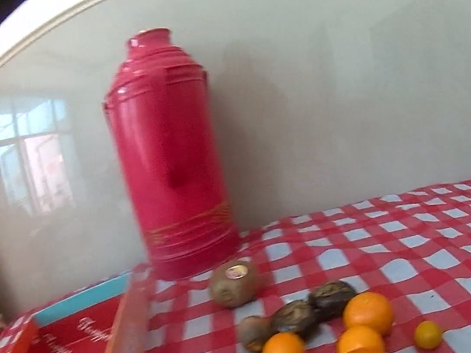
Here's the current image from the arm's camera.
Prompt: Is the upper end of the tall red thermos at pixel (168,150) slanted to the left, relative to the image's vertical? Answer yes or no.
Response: yes

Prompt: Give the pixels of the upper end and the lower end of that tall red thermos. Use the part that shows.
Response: (151,28) and (201,272)

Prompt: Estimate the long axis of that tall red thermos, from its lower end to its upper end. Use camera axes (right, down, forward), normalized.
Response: (-0.22, -0.97, -0.14)

